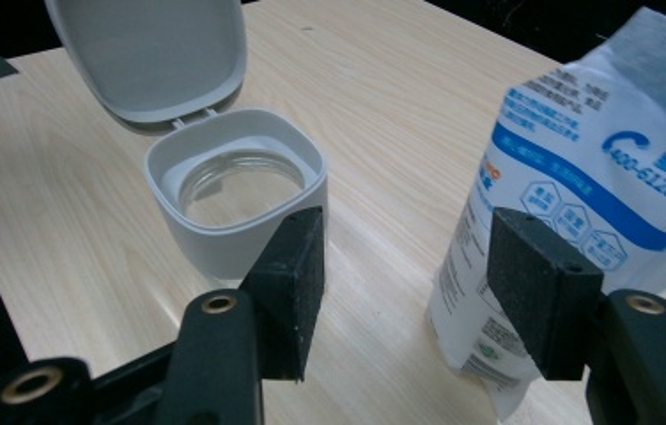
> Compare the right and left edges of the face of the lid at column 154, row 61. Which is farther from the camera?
The right edge.
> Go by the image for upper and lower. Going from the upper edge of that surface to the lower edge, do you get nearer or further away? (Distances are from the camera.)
Further away.
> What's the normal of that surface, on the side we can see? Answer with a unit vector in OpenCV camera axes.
(0.60, 0.53, -0.60)
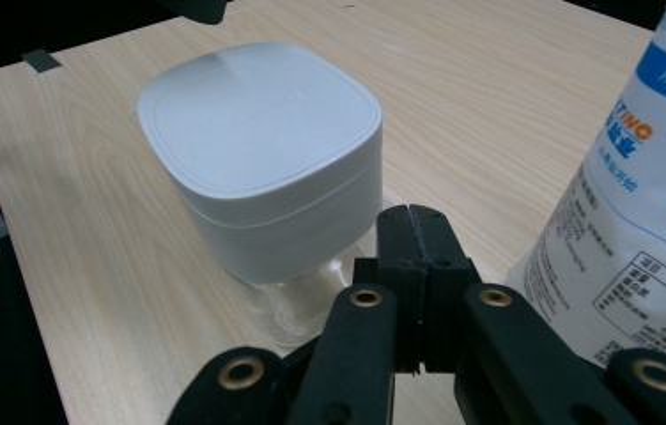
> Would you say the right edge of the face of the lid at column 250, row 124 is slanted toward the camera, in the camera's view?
Yes.
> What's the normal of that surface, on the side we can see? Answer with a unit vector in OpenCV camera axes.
(-0.07, -0.64, -0.77)
